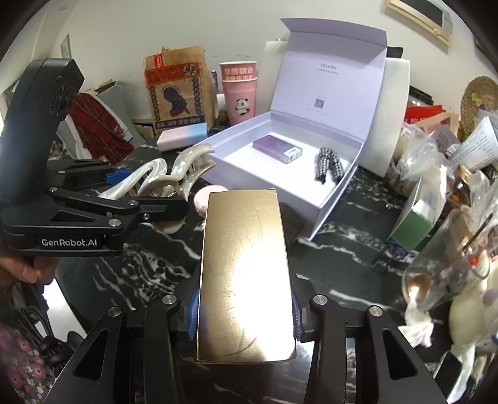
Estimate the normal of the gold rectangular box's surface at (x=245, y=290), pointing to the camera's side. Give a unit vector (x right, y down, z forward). (-0.03, -0.63, -0.78)
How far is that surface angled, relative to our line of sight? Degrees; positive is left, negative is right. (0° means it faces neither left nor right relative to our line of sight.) 3
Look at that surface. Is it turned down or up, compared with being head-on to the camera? Up
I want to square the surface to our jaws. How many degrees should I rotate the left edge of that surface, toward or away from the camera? Turn it 3° toward the camera
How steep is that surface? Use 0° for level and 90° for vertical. 5°
